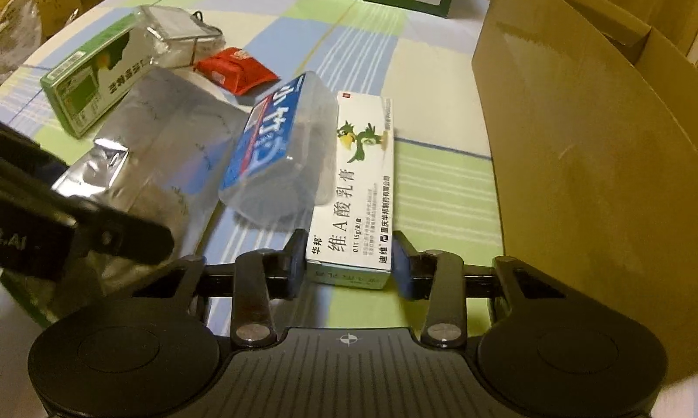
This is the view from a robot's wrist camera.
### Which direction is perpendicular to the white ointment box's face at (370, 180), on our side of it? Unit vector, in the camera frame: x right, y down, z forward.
(0.15, -0.52, -0.84)

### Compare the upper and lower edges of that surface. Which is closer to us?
lower

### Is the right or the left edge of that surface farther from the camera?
right

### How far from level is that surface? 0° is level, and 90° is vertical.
3°

